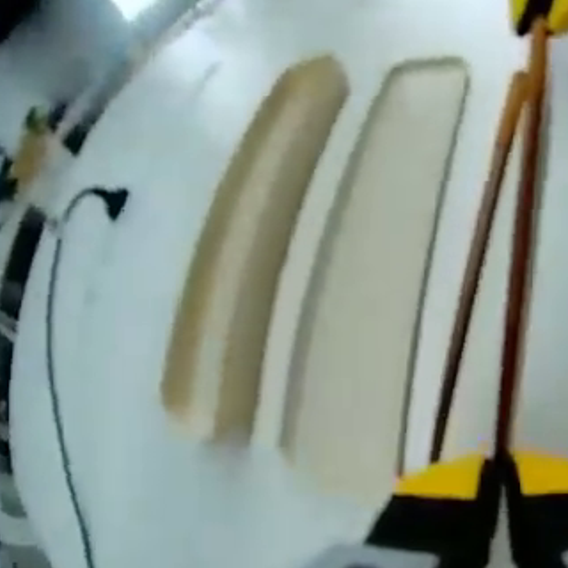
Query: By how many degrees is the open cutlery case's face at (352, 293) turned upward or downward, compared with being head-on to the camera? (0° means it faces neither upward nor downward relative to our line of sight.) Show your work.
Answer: Normal (right, down, forward): x=-0.57, y=-0.37, z=-0.74
Result: 22 degrees up
